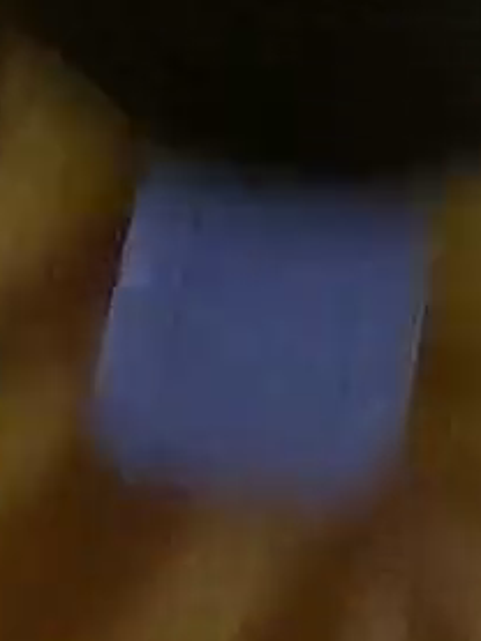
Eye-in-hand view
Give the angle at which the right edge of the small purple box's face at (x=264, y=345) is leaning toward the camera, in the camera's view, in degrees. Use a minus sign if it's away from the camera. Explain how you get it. Normal (right, down, forward): (0.06, -0.26, -0.96)
Result: -5
